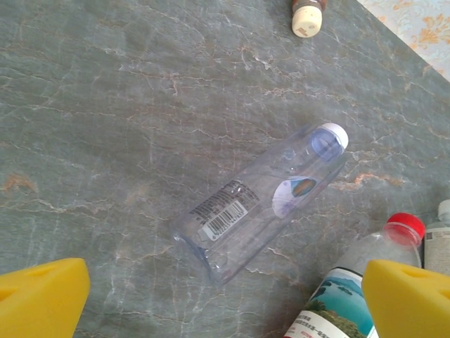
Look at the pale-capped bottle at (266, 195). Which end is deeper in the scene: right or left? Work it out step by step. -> Ends: right (340, 126); left (193, 261)
Axis, left to right (right, down, forward): (0.68, -0.50, 0.54)
Result: The right end
